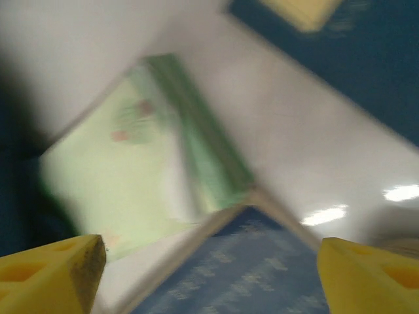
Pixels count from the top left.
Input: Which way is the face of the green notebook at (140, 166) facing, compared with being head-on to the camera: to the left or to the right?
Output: left
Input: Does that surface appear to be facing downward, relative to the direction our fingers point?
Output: no
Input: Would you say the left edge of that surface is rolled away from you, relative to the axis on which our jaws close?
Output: yes
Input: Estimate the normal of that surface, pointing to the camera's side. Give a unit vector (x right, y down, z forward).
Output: x=-0.32, y=0.28, z=-0.91
